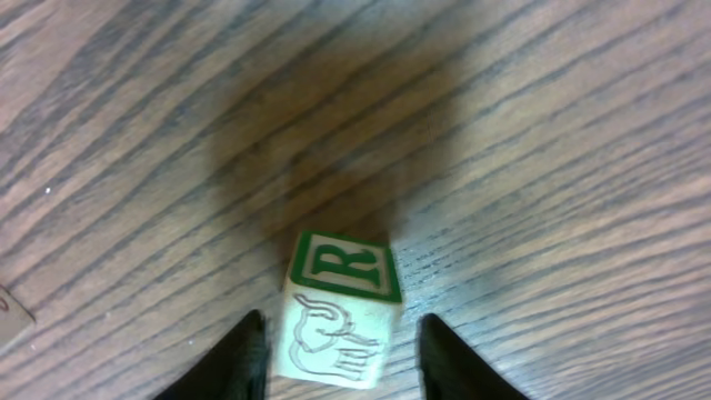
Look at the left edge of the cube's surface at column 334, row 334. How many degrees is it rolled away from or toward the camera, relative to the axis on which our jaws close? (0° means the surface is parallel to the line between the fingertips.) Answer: Toward by 3 degrees.
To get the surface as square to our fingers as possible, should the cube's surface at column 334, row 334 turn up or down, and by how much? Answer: Turn it down by 6 degrees.
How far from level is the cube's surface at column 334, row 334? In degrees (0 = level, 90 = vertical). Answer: 3 degrees.
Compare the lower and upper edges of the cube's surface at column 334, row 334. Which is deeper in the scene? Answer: Lower.
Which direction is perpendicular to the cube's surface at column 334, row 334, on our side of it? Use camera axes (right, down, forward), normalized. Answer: [0.05, 0.33, -0.94]
